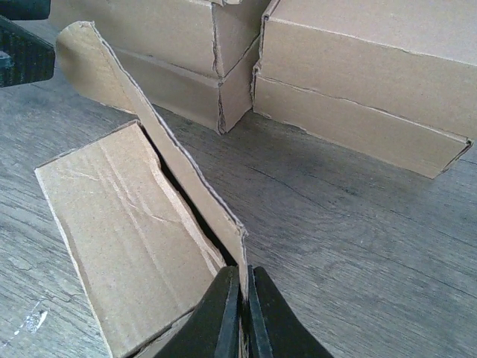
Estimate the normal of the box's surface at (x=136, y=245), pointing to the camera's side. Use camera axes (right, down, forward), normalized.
(-0.01, -0.48, -0.88)
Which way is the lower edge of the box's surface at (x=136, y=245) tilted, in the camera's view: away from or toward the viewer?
toward
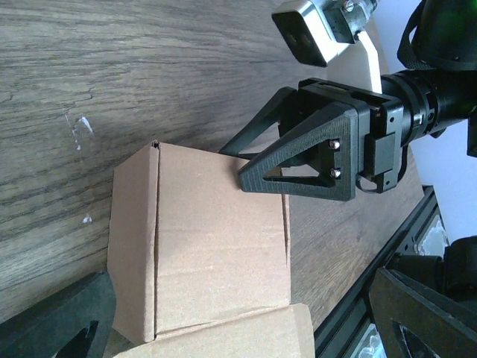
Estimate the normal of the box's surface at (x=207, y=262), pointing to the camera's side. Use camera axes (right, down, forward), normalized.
(0.64, -0.19, -0.74)
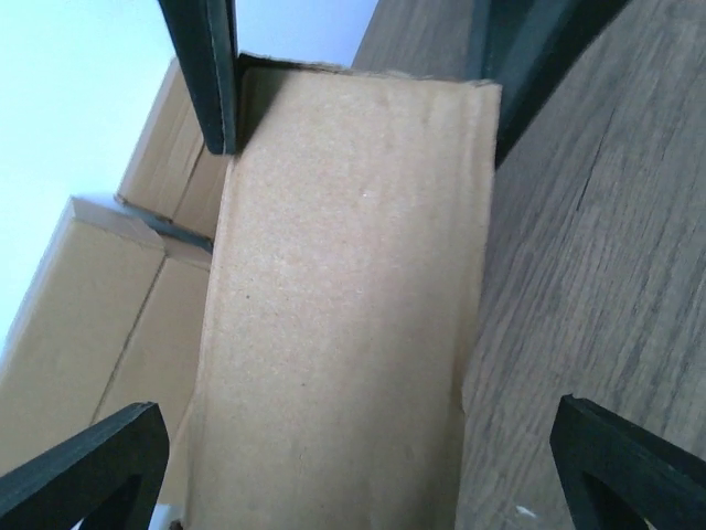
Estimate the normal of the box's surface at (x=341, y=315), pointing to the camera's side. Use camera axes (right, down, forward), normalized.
(-0.05, -0.05, -1.00)
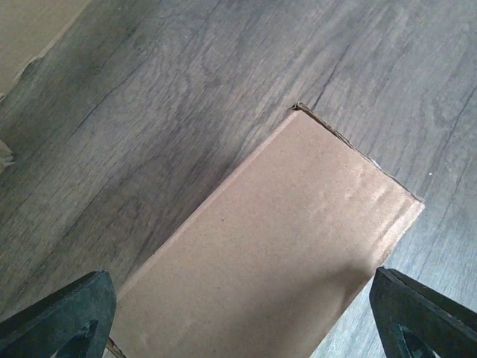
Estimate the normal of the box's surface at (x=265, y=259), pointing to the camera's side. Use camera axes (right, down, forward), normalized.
(0.01, -0.25, -0.97)
